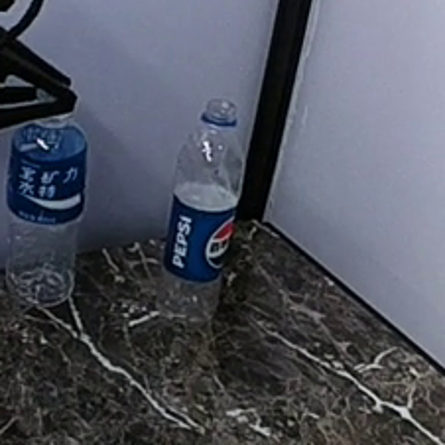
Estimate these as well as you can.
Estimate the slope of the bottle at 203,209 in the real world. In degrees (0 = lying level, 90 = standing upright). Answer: 84°.
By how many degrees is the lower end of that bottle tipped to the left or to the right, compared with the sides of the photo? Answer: 10° left.
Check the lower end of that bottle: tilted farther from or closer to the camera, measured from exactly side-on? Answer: Farther.
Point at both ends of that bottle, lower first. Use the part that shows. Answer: 183,319 and 221,100
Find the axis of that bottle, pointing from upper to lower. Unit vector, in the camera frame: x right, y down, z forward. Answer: (-0.17, 0.91, 0.38)
